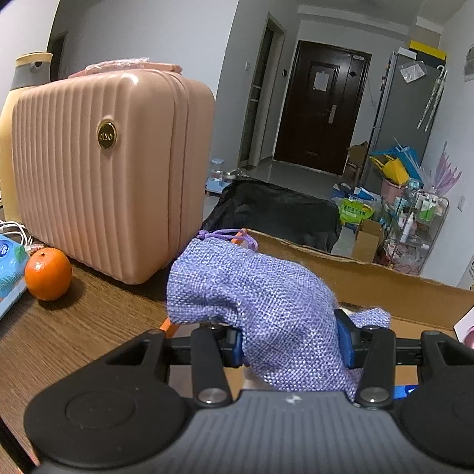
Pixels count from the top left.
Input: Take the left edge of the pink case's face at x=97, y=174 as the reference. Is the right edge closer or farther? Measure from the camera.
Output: closer
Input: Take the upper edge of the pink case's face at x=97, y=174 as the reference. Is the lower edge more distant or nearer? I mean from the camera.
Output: more distant
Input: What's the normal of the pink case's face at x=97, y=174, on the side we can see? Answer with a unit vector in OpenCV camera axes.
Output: (-0.35, 0.41, -0.84)
